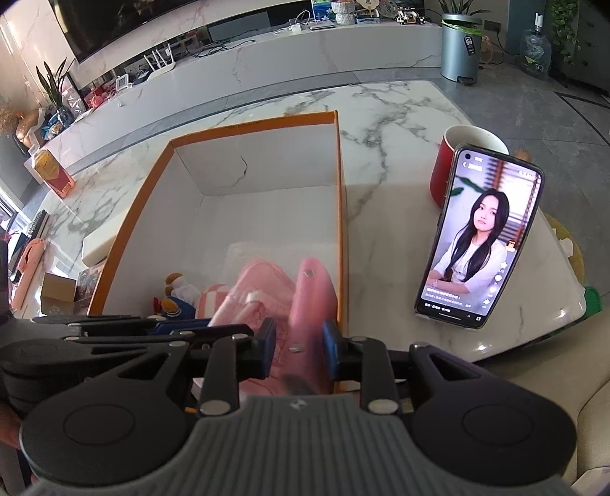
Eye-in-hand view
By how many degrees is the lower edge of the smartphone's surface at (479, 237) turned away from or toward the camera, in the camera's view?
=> Away from the camera by 25°.
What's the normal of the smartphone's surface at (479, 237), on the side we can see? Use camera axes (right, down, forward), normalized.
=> x=-0.43, y=0.46, z=-0.78
